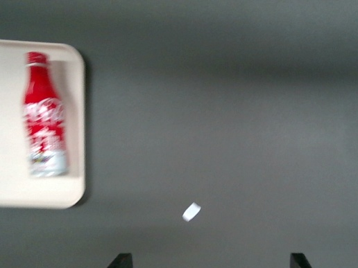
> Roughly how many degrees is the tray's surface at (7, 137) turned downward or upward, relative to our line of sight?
upward by 1 deg
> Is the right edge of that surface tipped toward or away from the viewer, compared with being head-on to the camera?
toward the viewer
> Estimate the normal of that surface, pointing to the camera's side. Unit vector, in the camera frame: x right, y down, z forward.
[-0.12, -0.04, -0.99]
